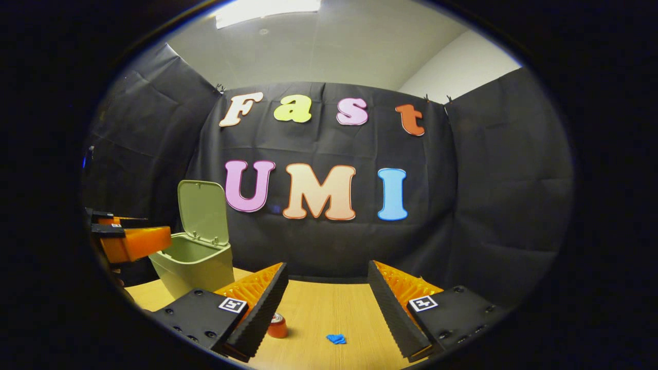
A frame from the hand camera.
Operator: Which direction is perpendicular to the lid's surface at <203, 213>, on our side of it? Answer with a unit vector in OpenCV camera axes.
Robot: (-0.02, 0.05, -1.00)
